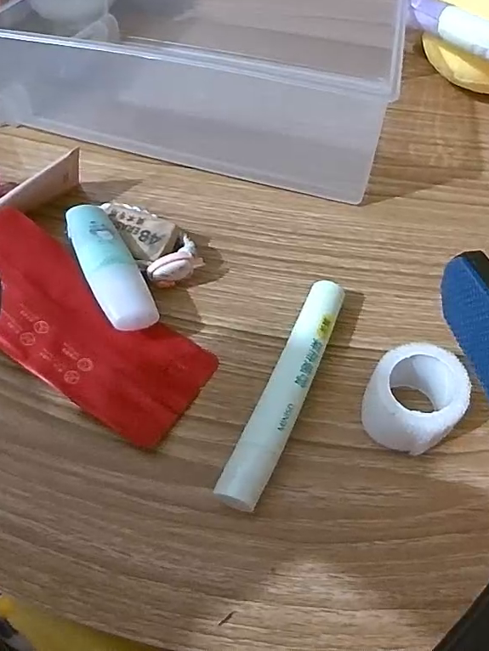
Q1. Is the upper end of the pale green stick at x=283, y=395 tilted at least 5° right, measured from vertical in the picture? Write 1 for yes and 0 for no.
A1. 1

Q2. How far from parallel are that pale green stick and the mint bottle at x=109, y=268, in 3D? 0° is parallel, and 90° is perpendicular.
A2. 55°

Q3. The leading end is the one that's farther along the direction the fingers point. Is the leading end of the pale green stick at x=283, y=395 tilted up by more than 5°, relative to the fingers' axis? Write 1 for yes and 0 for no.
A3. 1

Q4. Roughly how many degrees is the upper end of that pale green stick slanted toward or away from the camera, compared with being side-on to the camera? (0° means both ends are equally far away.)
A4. 28° away

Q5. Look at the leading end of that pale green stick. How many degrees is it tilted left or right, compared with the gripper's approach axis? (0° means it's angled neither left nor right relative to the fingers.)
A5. 26° right

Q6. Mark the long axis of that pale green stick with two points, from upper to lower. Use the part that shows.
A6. x=331, y=281 and x=230, y=506

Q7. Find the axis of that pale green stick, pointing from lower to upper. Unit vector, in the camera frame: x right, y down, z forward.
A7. [0.38, -0.76, 0.53]

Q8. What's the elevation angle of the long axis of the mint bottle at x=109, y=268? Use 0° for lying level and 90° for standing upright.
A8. 5°

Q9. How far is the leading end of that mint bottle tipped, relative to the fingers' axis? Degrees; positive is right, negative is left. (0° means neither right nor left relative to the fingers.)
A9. -33

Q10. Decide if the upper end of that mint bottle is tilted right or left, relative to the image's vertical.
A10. left

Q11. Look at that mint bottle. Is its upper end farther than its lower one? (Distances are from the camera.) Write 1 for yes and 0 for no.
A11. 1

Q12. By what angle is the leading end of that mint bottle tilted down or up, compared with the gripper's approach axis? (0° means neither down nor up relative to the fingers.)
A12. 23° up

